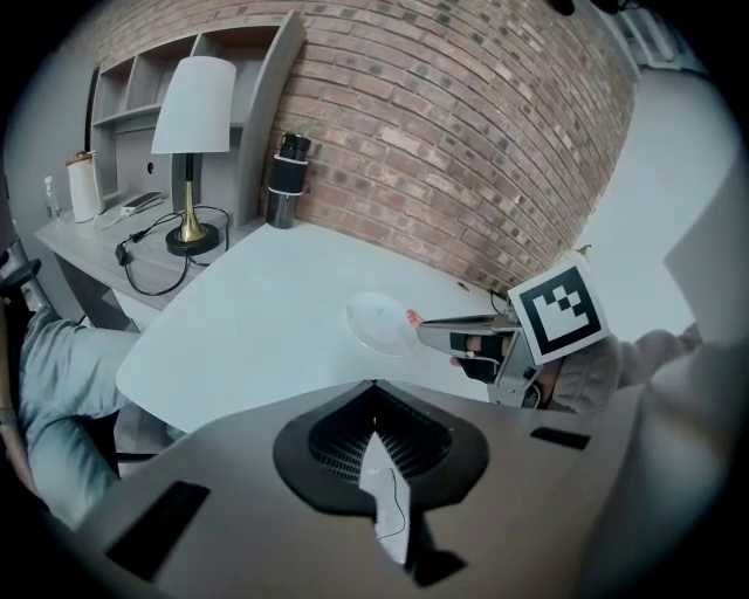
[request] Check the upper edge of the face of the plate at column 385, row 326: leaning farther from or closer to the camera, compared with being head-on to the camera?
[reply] Farther.
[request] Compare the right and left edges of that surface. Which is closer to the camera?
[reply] Left.
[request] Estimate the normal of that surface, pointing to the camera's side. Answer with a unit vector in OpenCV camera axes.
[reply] [0.40, -0.70, -0.60]
